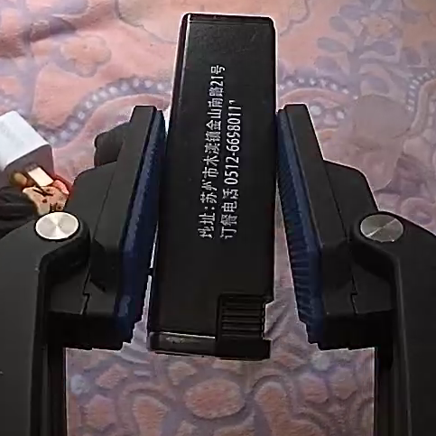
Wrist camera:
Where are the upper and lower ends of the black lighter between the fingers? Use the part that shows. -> (224,14) and (211,358)
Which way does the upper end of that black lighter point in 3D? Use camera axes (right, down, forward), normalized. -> x=0.03, y=-0.93, z=0.37
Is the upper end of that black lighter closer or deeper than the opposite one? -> deeper
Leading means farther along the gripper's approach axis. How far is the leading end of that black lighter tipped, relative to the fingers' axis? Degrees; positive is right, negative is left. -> 3
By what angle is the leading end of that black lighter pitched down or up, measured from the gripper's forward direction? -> up by 28 deg
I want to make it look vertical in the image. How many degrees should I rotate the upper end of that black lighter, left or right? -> turn it left by 2 deg
